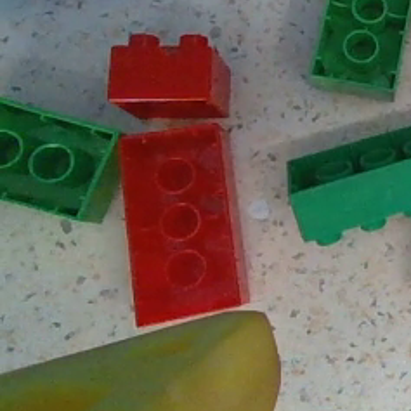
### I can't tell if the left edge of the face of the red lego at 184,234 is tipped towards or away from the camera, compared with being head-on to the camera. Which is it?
Away from the camera.

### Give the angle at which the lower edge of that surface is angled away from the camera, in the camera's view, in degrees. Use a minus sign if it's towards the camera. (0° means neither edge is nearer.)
-4

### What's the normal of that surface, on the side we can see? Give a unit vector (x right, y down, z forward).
(-0.25, -0.10, -0.96)

